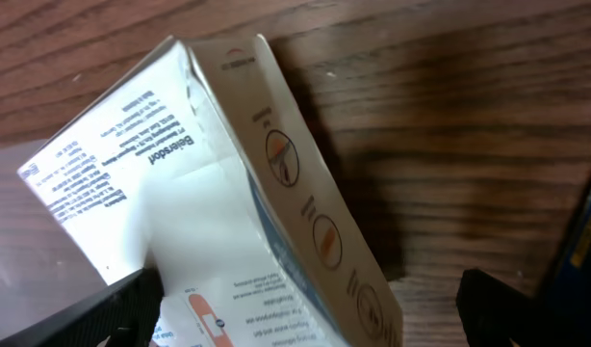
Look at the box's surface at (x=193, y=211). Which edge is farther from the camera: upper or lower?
The lower edge.
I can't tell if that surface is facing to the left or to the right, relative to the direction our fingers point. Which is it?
To the left.
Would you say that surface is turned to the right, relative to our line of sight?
No.
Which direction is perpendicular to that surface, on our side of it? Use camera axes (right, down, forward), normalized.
x=-0.32, y=0.33, z=-0.89
